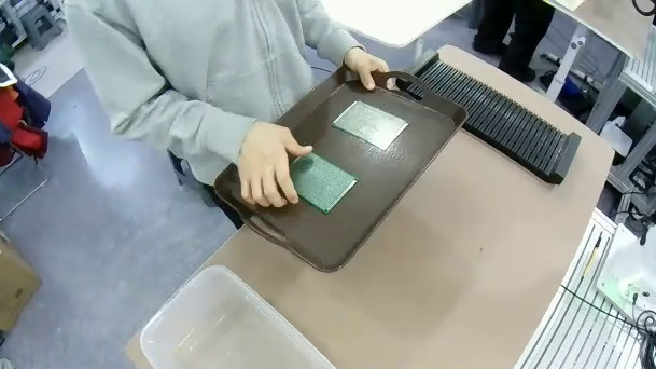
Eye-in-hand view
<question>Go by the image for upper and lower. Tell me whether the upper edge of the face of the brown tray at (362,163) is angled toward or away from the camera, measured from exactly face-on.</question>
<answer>away from the camera</answer>
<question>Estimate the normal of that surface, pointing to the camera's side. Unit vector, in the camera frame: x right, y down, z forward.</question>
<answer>x=-0.11, y=-0.60, z=-0.80</answer>
